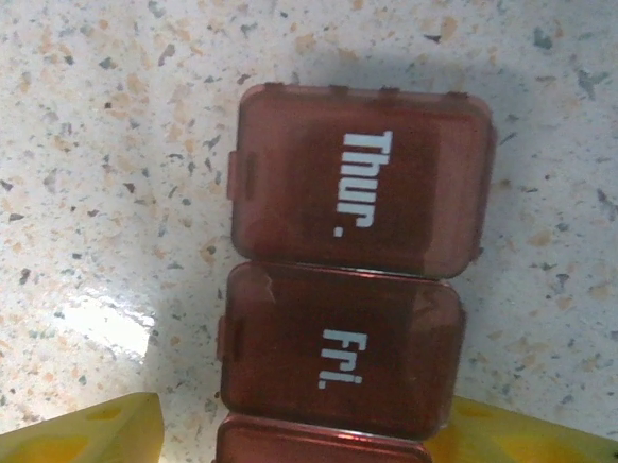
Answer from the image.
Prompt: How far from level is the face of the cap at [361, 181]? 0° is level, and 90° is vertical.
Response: 1°

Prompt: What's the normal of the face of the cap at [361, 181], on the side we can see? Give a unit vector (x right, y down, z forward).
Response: [-0.07, 0.10, -0.99]

